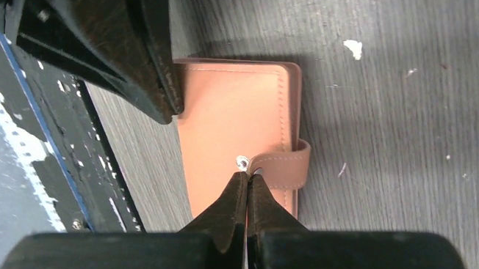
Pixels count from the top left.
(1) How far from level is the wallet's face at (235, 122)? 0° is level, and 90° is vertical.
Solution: 4 degrees
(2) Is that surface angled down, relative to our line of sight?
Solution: yes
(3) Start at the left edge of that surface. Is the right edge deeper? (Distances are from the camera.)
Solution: no
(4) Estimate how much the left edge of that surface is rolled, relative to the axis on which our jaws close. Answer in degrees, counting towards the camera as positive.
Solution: -28
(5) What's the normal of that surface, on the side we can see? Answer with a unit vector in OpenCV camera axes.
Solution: [-0.49, 0.37, -0.79]
